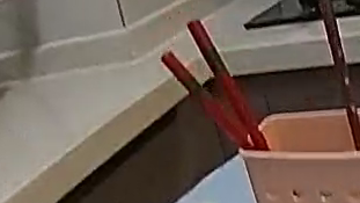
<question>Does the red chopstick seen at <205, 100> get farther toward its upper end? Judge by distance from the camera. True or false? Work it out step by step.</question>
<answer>Ends: upper <163, 52>; lower <248, 148>
Axis, lower to upper (right, down, forward): (-0.65, -0.71, -0.28)
Result: false</answer>
